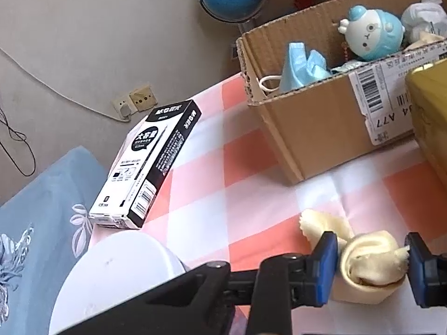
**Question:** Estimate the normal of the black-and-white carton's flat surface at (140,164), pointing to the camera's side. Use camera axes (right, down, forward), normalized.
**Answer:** x=-0.46, y=-0.67, z=-0.59

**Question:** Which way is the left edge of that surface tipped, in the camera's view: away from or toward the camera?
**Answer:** away

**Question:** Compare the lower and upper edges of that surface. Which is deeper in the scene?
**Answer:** upper

